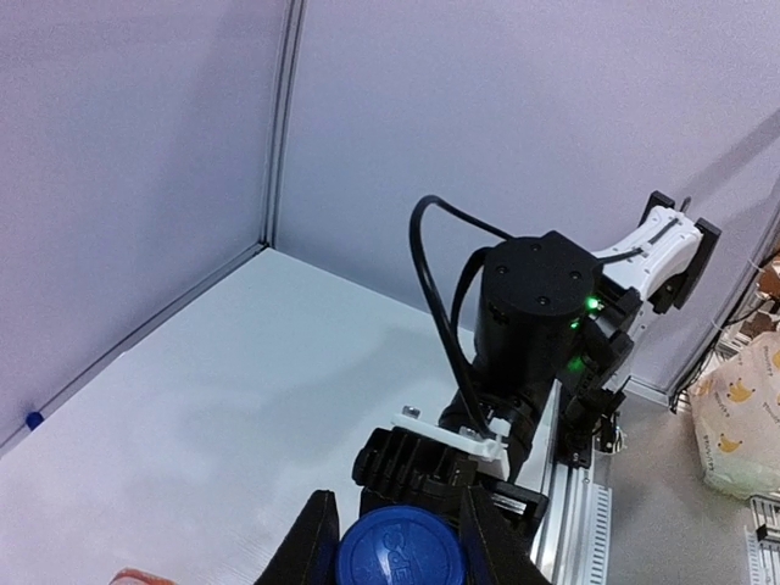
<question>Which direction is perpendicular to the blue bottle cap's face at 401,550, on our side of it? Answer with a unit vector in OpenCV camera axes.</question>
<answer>[0.04, -0.71, -0.71]</answer>
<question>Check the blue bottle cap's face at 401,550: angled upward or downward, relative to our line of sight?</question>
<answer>upward</answer>
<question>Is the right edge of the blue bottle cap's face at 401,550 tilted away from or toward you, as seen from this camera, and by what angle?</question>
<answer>4° away from me</answer>
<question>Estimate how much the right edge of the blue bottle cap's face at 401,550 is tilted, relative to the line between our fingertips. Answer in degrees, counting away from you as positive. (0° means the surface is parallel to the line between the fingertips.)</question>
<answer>2</answer>
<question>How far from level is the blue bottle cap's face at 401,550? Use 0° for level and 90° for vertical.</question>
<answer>12°</answer>
